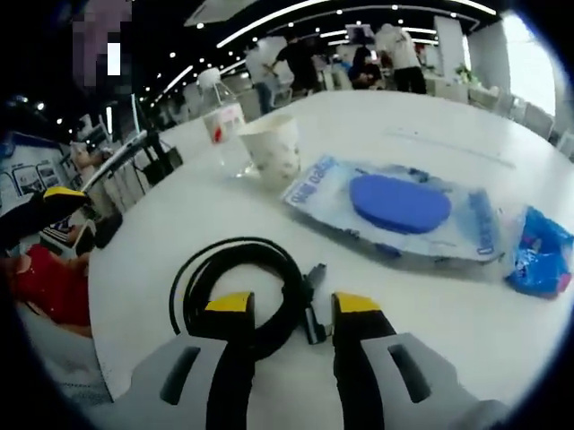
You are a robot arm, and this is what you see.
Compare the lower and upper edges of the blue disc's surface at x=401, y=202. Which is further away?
Upper.
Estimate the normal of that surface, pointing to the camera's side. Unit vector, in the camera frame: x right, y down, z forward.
(-0.21, -0.74, -0.64)
